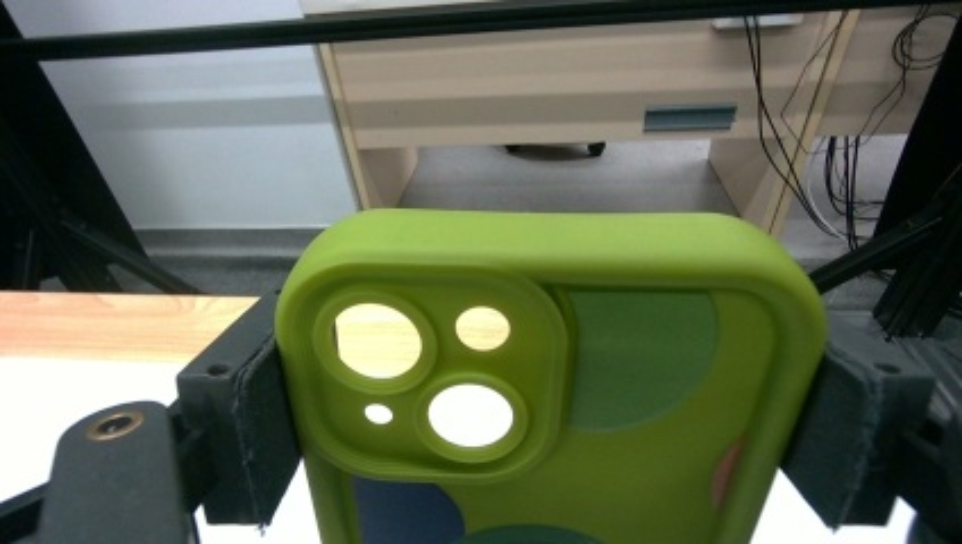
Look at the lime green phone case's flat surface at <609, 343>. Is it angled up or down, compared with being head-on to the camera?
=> Down
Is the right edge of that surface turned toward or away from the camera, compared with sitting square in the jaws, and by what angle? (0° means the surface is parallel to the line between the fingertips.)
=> 2° toward
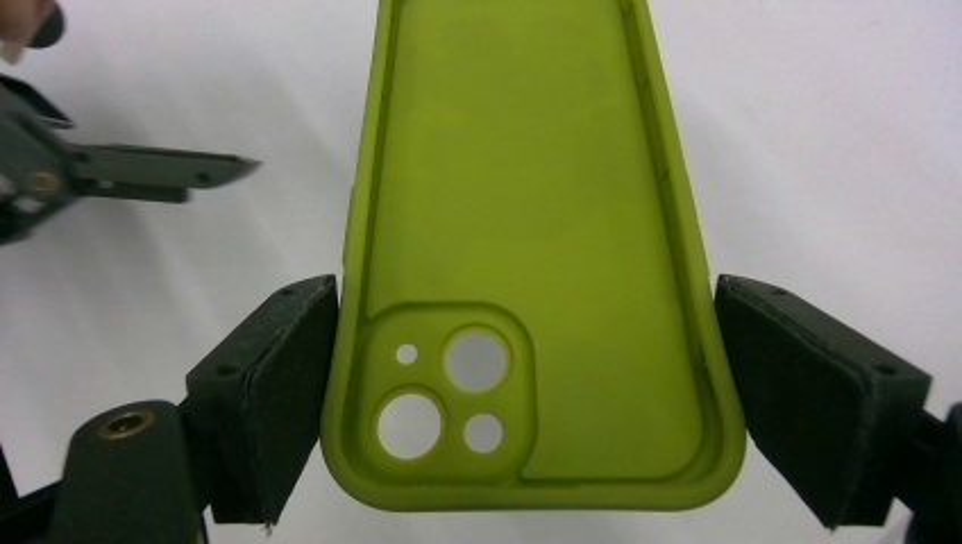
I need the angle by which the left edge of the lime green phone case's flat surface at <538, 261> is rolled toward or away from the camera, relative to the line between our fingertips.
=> 1° toward
